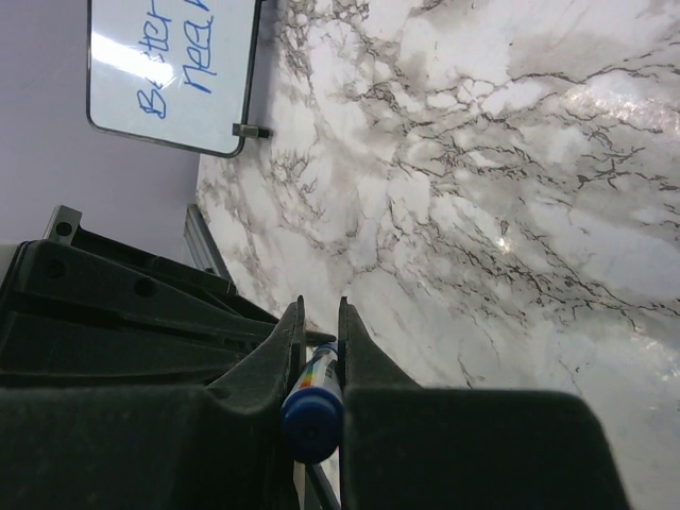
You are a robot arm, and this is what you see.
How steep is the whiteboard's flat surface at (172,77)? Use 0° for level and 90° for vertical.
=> 44°
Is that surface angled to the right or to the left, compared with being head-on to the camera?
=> left
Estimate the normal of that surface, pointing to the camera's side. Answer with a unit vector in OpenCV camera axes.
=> x=-0.26, y=0.22, z=-0.94
